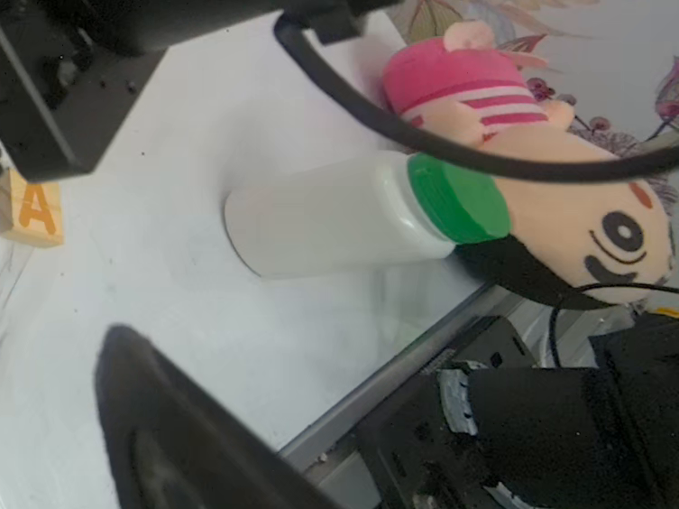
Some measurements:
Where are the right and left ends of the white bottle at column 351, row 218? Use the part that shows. column 498, row 190 and column 230, row 241
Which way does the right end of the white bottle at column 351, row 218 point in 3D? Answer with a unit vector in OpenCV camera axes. x=0.85, y=-0.25, z=-0.45
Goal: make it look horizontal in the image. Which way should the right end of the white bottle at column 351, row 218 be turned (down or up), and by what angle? turn it 11° down
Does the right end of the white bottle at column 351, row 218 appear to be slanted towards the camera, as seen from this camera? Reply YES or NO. YES
